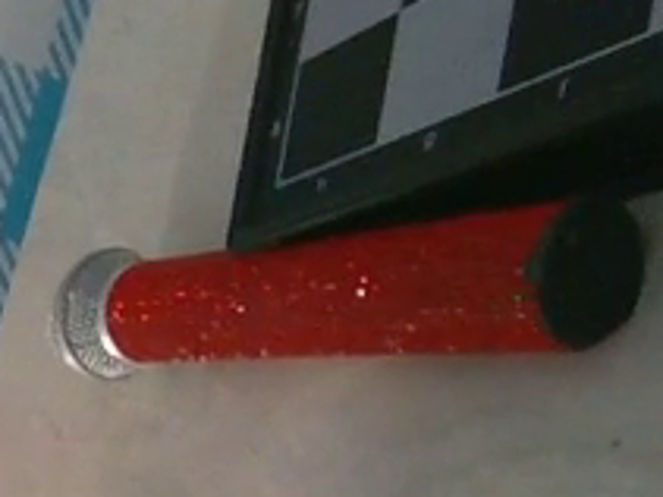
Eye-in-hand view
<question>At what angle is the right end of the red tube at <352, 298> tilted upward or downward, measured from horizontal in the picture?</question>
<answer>5 degrees up.</answer>
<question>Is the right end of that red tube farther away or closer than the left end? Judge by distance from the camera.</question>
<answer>Closer.</answer>
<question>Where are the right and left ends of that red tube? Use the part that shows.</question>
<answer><643, 270> and <105, 321></answer>
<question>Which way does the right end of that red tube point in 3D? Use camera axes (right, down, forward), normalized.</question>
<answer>[0.70, -0.06, -0.71]</answer>
